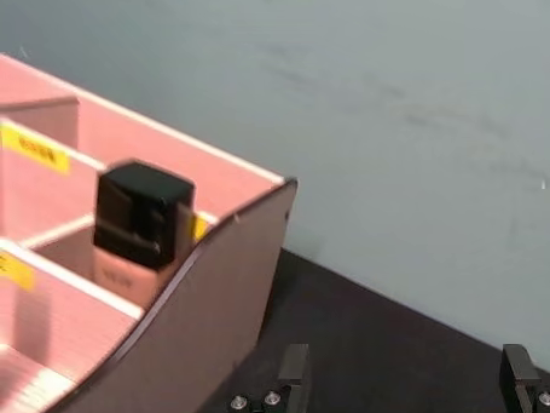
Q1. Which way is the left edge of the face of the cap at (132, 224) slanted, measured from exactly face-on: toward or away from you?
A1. Away

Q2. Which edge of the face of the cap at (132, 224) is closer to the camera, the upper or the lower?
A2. The upper edge

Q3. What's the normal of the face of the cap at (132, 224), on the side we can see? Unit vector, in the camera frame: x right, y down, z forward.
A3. x=-0.37, y=0.36, z=-0.85

